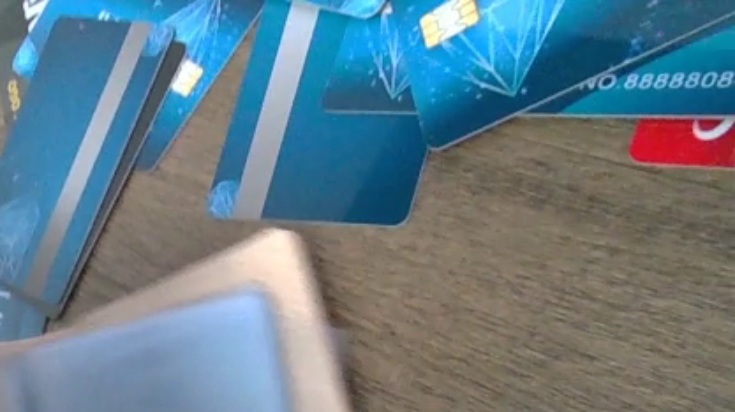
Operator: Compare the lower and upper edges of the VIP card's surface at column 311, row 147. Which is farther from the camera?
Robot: Upper
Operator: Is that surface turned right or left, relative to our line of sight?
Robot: Left
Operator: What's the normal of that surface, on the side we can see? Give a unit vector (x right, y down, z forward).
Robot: x=-0.38, y=-0.39, z=-0.84
